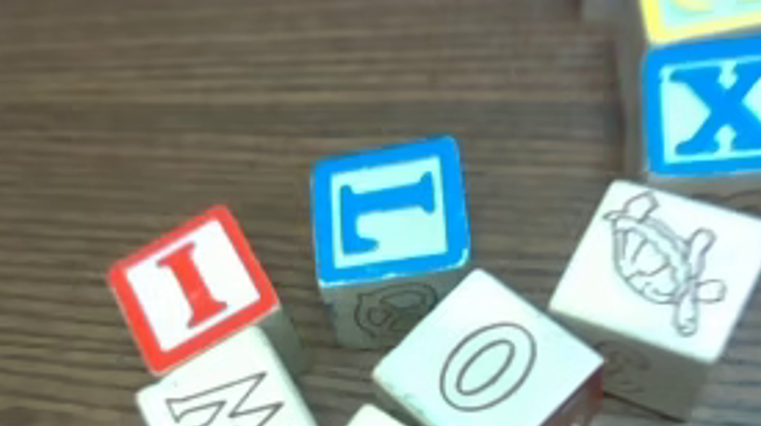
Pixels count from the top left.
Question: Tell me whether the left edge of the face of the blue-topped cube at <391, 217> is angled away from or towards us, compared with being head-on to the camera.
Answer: Away.

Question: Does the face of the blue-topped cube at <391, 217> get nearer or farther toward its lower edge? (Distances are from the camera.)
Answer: Nearer.

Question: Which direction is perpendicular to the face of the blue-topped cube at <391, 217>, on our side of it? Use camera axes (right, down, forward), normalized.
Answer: x=-0.15, y=-0.53, z=-0.84

